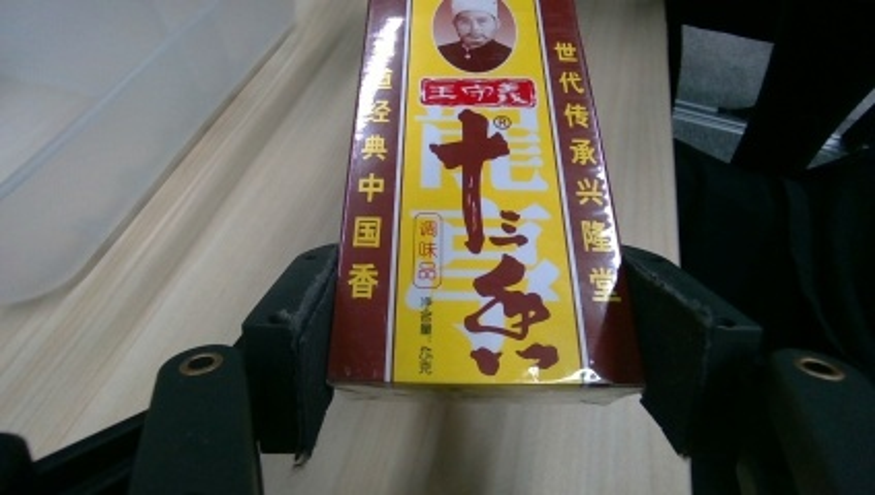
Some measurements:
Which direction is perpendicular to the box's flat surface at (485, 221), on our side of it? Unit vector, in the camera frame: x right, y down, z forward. x=-0.01, y=-0.40, z=-0.92
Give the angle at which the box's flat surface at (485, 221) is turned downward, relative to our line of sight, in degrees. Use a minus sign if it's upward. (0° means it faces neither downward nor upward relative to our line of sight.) -27
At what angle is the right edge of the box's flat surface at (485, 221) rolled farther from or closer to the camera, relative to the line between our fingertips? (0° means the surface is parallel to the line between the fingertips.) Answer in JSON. {"direction": "none", "degrees": 0}
